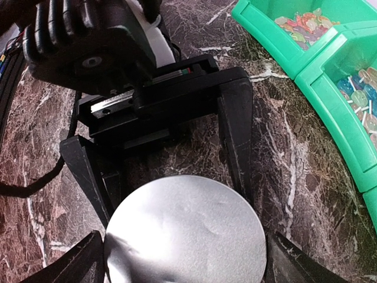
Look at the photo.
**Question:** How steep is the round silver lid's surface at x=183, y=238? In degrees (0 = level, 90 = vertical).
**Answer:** 3°

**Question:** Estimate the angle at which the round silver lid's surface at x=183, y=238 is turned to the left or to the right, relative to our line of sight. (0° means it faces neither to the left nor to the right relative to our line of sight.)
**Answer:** 5° left

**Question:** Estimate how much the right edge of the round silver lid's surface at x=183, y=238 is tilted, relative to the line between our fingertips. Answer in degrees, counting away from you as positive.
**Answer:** -5

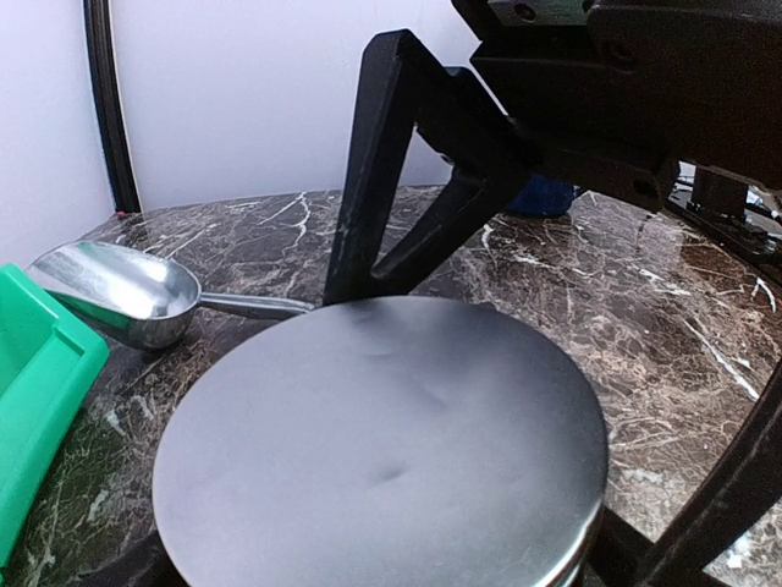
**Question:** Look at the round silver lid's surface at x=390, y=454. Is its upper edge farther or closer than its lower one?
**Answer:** farther

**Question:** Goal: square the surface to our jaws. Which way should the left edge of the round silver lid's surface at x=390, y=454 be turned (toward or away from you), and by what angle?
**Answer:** turn it 4° toward me

